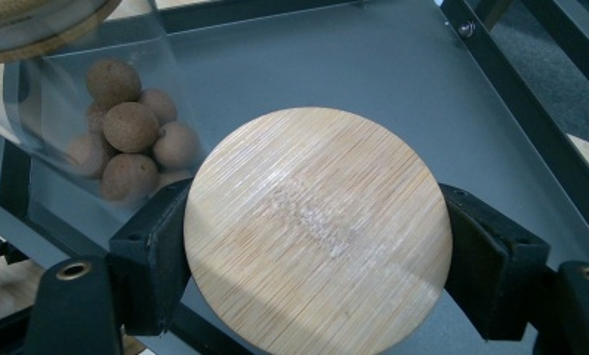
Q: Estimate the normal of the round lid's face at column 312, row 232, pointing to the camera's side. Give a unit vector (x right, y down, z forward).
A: (0.05, -0.44, -0.90)
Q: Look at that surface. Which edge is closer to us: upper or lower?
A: Lower.
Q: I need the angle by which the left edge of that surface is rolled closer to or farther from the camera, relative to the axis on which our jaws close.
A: 0 degrees.
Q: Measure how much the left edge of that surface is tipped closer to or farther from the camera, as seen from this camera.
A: Closer by 6 degrees.
